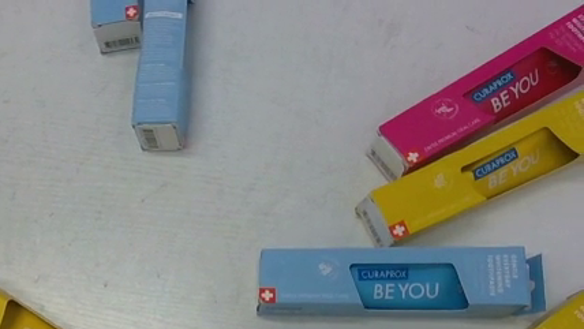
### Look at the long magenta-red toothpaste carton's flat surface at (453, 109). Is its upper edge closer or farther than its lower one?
farther

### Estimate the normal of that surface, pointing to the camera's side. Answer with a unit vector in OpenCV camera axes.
x=0.05, y=-0.51, z=-0.86

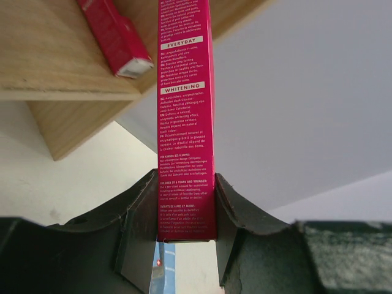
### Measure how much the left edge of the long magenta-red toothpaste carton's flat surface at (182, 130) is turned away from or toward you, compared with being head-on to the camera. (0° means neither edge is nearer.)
away by 17 deg

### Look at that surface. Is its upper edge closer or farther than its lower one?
farther

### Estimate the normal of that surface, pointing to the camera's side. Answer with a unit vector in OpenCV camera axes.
x=-0.23, y=-0.22, z=-0.95

